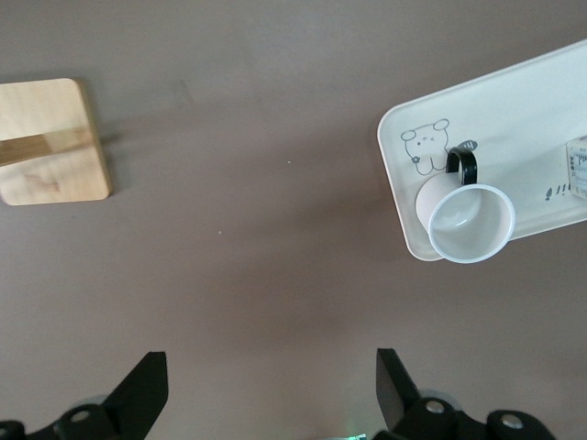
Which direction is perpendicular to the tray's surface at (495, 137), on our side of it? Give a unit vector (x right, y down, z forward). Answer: (-0.08, 0.36, -0.93)
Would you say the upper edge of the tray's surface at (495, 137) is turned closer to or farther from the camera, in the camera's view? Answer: closer
